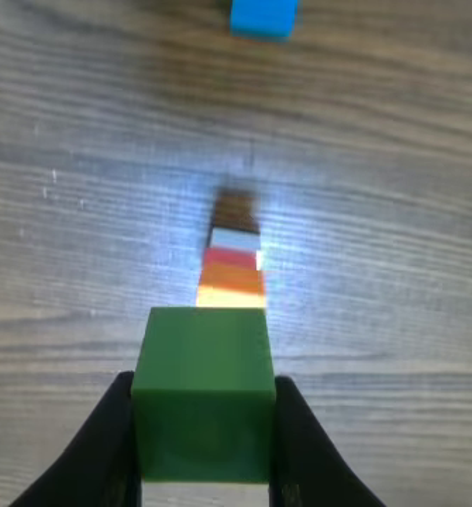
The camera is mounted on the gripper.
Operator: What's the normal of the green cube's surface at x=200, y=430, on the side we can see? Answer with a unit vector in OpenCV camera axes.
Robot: [-0.01, 0.35, -0.94]
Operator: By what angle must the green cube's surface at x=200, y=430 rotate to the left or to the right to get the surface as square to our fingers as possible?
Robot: turn it to the right by 2 degrees
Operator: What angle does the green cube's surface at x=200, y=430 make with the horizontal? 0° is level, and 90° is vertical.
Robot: 2 degrees
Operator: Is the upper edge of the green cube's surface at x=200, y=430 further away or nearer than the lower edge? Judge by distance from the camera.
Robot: nearer
